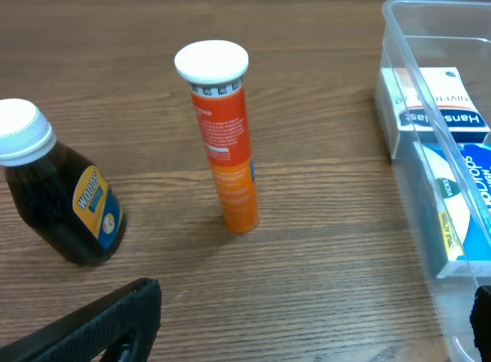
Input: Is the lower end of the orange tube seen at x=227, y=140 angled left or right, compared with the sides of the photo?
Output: right
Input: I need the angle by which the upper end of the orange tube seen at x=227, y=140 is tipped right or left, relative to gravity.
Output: 0°
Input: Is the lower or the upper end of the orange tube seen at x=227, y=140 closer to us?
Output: upper
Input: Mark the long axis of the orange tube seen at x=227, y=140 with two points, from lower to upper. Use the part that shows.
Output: x=246, y=231 and x=205, y=41
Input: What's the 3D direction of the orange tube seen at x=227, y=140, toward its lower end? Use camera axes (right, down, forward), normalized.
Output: x=0.12, y=0.65, z=0.75
